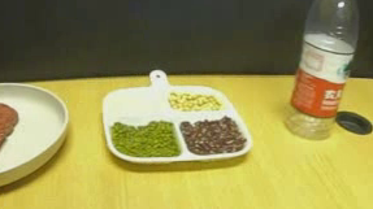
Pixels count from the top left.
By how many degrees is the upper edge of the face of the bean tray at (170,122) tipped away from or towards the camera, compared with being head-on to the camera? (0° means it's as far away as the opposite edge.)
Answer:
55° away
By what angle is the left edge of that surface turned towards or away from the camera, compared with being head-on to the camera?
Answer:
3° towards
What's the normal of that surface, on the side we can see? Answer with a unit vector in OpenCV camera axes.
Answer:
(0.05, -0.85, -0.53)
